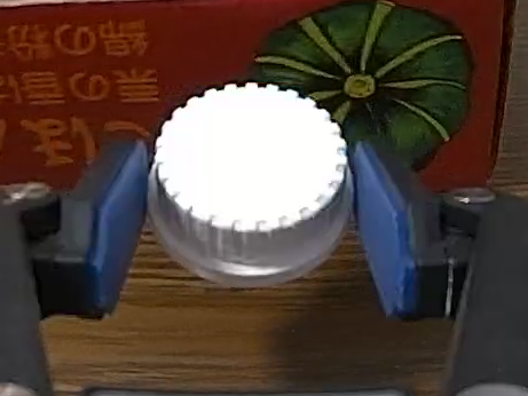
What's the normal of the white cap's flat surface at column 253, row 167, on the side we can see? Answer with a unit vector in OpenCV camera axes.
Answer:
[0.02, -0.66, -0.75]
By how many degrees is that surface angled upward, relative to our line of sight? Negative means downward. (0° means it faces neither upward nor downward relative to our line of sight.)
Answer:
43
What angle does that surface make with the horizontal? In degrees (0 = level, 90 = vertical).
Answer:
9°
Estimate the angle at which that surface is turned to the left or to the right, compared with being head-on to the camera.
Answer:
1° to the right
